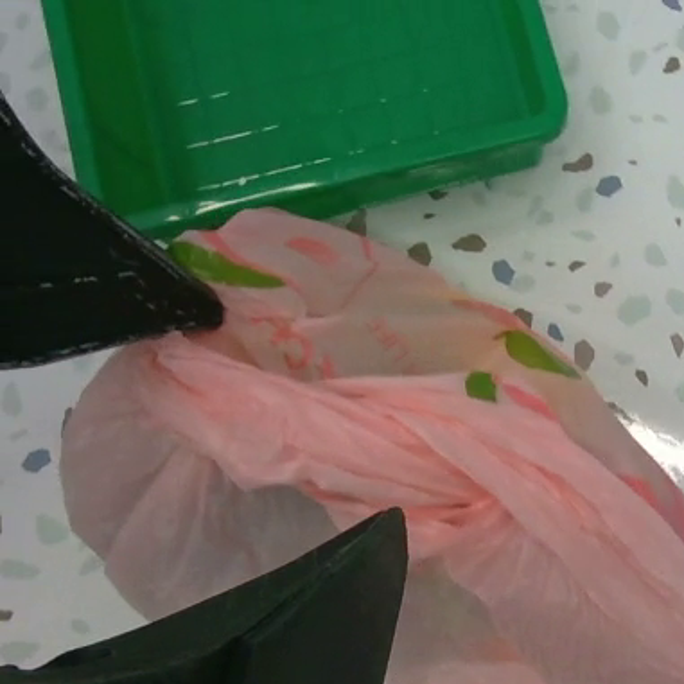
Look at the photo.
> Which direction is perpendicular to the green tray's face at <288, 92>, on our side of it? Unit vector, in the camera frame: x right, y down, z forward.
[-0.30, -0.25, -0.92]
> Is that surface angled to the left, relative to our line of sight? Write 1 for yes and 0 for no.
1
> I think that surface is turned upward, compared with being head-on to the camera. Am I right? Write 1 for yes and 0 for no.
1
